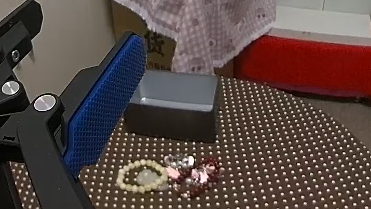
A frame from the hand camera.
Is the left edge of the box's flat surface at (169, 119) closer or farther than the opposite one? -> farther
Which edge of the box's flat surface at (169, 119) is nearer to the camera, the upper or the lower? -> upper
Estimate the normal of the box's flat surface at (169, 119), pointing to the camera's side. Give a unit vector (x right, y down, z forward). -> [-0.18, 0.63, -0.75]
